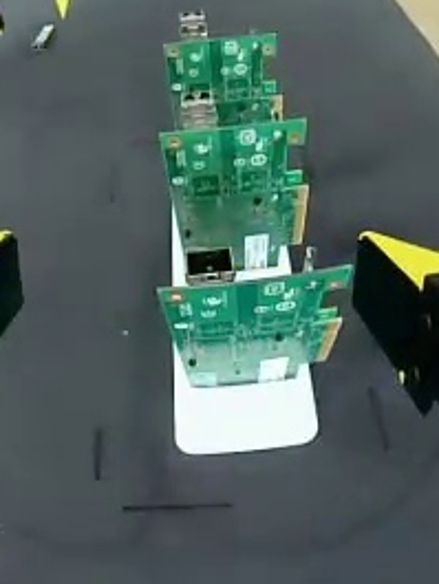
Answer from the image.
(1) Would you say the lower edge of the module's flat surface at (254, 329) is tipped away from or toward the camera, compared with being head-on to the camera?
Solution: Away from the camera
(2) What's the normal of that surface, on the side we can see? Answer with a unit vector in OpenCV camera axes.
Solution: (0.07, 0.87, -0.48)
